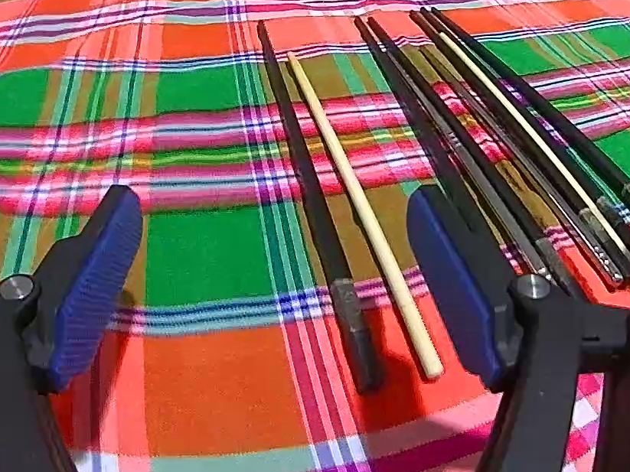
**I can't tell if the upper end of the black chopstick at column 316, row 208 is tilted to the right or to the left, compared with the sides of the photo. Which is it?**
left

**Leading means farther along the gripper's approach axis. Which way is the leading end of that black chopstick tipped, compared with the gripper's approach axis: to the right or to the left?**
left

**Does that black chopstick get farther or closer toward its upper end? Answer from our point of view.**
farther

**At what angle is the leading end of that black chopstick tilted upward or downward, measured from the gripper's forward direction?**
14 degrees up

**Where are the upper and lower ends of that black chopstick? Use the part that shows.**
column 258, row 22 and column 373, row 391

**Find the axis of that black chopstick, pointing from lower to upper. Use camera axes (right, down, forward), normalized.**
x=-0.22, y=-0.76, z=0.62

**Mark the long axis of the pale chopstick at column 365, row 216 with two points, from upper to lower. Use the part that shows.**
column 290, row 53 and column 438, row 377

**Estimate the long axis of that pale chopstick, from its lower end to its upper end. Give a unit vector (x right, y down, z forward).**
x=-0.26, y=-0.76, z=0.59

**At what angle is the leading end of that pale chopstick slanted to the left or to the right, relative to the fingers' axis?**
11 degrees left

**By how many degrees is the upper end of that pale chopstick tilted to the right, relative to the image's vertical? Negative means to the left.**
-25

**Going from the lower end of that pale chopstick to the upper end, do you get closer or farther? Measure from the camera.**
farther

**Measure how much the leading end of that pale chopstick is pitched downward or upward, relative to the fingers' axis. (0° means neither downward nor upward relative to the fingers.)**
15 degrees up

